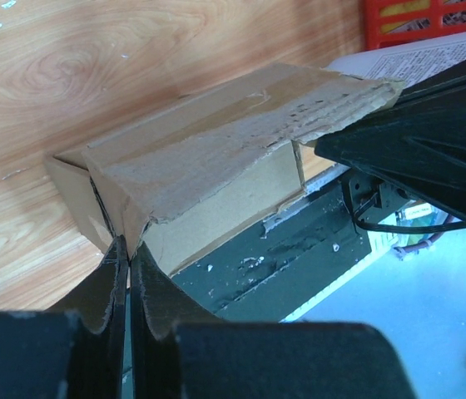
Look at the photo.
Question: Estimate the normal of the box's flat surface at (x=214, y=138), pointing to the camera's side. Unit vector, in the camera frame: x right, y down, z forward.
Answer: x=-0.10, y=-0.79, z=-0.61

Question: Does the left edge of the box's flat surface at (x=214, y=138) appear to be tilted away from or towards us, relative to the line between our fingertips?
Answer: Away from us

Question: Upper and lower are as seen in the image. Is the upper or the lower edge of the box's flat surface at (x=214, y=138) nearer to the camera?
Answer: The lower edge

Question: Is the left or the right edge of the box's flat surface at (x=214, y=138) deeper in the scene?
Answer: The left edge

